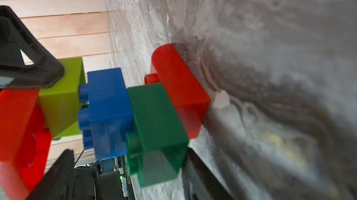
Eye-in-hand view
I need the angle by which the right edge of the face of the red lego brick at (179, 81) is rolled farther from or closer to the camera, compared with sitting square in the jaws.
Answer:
2° closer
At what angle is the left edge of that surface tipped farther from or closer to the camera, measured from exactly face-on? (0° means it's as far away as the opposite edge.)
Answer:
12° closer
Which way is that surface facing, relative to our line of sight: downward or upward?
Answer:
up
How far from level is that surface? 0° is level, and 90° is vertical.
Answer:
88°
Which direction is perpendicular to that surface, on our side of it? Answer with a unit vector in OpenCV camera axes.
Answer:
[0.15, -0.64, -0.75]
